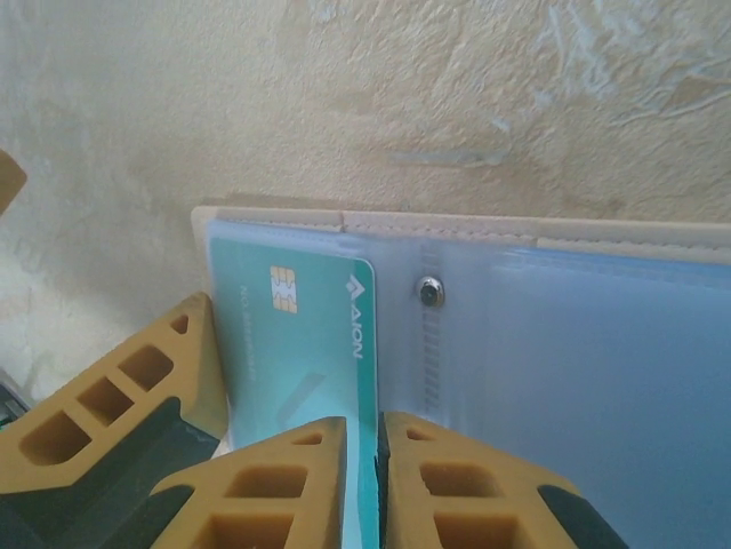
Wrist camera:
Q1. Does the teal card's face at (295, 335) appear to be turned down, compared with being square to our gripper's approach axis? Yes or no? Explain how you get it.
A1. Normal (right, down, forward): (-0.54, 0.25, -0.80)
Fingers: (0.01, -0.46, 0.89)
Result: No.

